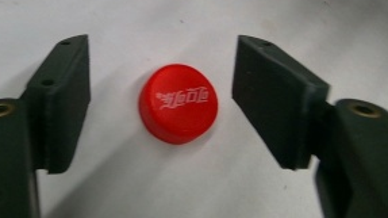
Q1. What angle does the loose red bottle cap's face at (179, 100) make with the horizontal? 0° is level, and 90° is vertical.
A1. 1 degree

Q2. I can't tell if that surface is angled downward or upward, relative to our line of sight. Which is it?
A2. upward

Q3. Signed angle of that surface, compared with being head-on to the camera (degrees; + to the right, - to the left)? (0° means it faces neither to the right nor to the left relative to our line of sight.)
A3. 21

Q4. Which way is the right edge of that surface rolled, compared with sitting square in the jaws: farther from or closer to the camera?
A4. farther from the camera

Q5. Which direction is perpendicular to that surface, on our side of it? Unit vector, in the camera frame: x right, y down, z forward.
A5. [0.39, -0.26, -0.88]

